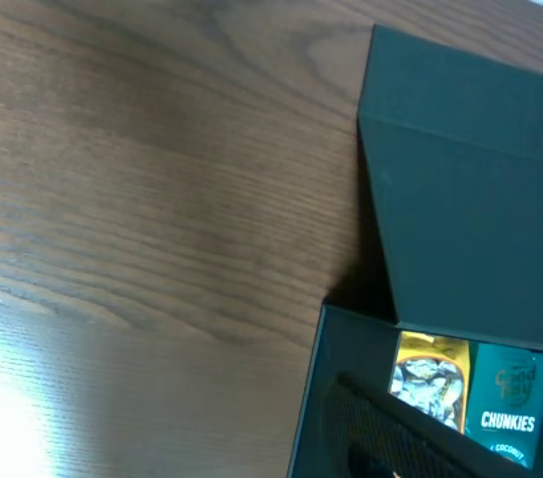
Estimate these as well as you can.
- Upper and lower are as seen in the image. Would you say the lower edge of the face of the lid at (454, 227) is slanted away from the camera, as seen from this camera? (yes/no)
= No.
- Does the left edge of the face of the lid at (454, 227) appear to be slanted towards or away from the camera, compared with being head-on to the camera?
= Towards.
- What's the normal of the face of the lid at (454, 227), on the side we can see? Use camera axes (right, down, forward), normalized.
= x=0.51, y=-0.41, z=-0.75
